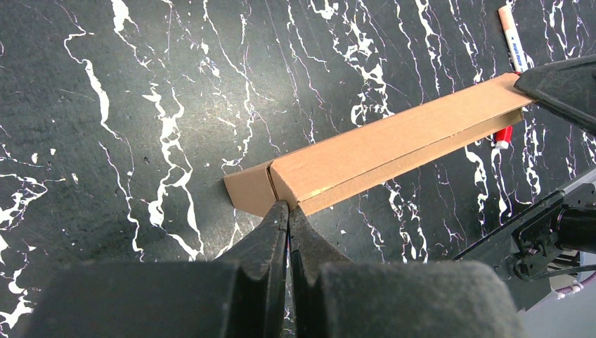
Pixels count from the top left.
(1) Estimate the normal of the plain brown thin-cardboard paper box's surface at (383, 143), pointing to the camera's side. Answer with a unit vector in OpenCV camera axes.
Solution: [0.04, -0.67, -0.74]
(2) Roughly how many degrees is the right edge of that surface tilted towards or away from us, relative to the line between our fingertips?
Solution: Away from us by 2°.
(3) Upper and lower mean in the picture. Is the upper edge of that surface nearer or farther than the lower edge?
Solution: Farther.
